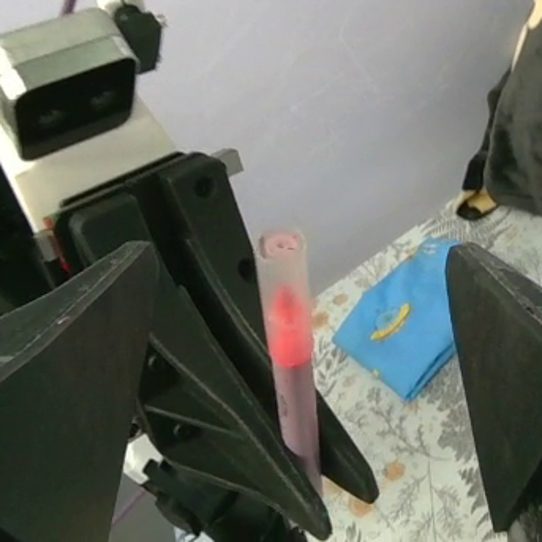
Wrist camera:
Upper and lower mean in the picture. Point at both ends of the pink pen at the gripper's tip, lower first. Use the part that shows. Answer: (306, 493) and (278, 231)
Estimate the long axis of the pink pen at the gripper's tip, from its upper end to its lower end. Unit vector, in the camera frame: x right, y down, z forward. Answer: (0.09, 0.73, 0.67)
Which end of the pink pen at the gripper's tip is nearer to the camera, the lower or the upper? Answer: upper
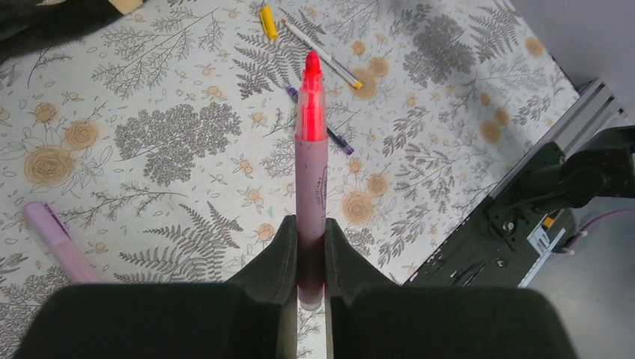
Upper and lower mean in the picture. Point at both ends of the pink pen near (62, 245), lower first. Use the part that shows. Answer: (90, 287) and (32, 202)
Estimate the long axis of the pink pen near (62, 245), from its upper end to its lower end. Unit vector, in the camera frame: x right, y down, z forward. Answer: (0.55, 0.84, 0.02)
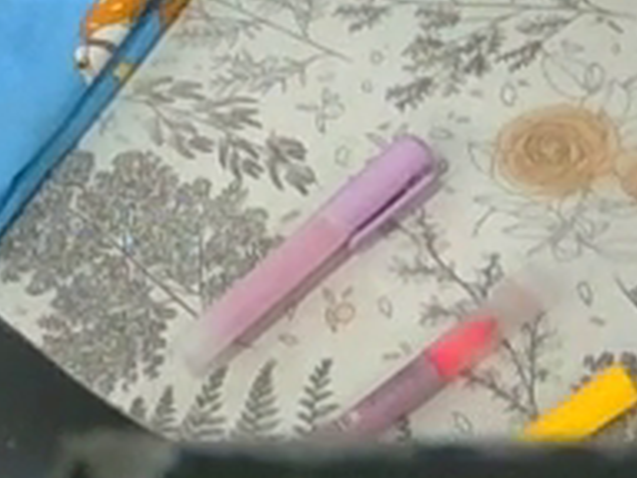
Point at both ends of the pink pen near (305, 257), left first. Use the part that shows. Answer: (182, 362) and (430, 149)
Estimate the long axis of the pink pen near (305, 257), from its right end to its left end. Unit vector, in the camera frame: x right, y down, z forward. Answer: (-0.73, 0.66, -0.17)
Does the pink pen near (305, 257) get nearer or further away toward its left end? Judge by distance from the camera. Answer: nearer
